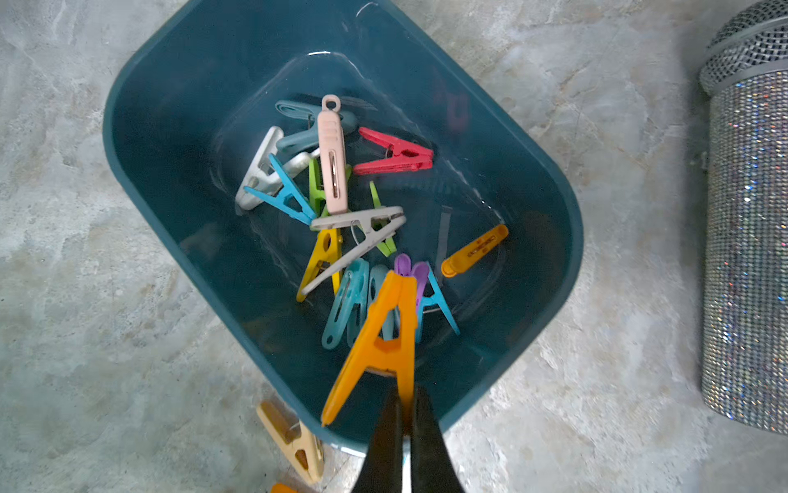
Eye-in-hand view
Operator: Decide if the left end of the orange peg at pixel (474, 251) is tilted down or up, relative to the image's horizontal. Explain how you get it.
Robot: Ends: left (443, 274); right (507, 227)
Result: down
